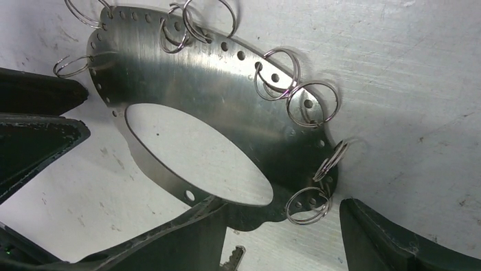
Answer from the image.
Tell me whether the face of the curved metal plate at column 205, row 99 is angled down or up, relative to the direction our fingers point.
up
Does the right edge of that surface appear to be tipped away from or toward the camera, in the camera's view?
toward
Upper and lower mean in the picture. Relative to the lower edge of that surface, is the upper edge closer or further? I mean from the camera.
closer
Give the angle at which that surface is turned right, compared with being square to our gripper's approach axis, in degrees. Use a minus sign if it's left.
-27
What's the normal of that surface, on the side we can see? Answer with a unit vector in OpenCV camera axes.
x=-0.56, y=0.36, z=-0.75
